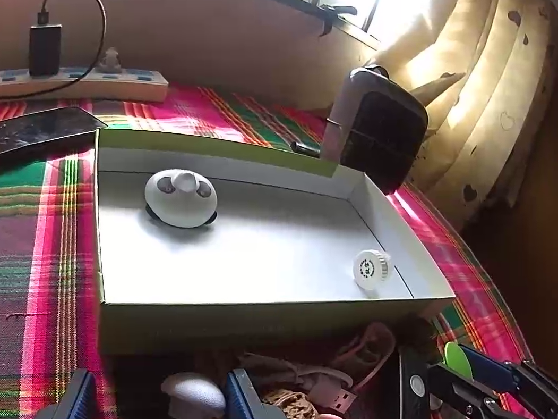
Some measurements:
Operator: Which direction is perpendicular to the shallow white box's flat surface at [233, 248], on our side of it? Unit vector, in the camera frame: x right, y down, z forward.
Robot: (0.41, -0.77, -0.49)
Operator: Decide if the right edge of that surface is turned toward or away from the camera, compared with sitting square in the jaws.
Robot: Away.
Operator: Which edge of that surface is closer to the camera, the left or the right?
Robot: Left.
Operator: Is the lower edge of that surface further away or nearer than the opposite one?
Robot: Nearer.
